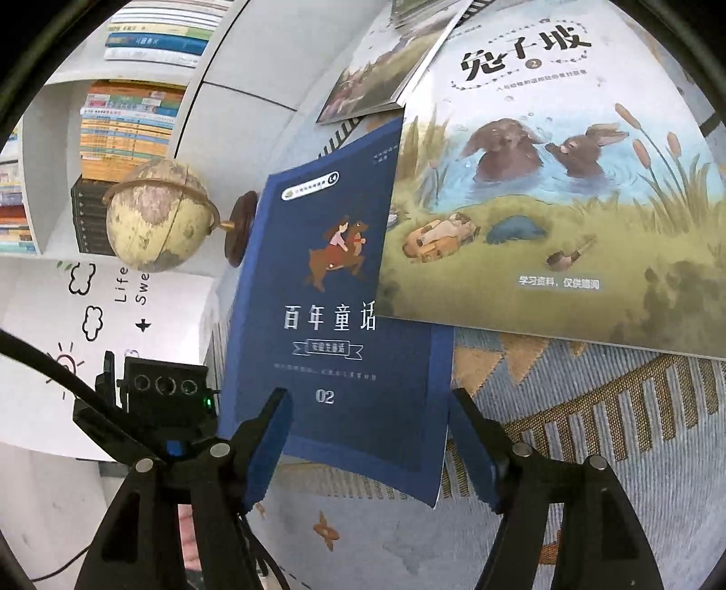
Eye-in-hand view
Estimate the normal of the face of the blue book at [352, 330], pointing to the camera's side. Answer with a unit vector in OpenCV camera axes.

x=-0.59, y=-0.22, z=-0.77

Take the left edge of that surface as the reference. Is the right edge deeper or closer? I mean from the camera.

closer

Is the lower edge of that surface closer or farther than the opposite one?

closer

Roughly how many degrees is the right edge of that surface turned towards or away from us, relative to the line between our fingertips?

36 deg towards

